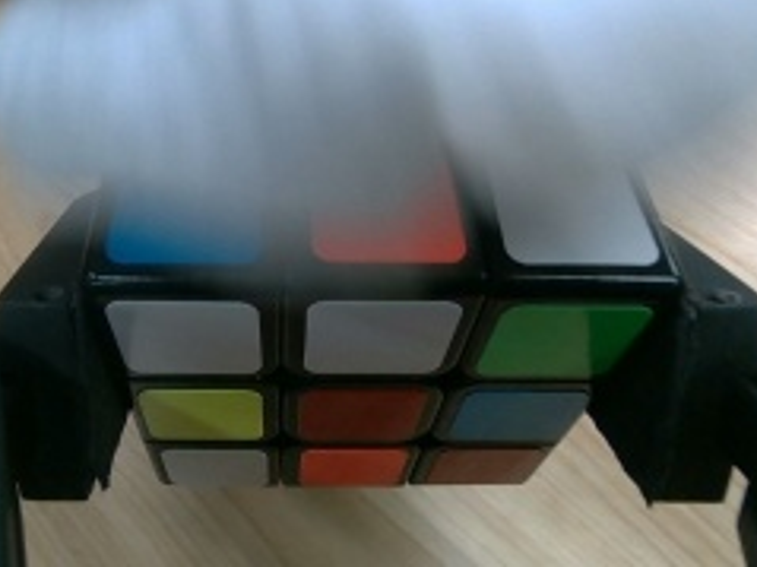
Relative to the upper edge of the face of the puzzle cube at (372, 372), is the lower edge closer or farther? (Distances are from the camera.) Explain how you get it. Normal (right, down, forward): (0.09, 0.78, -0.61)
Result: farther
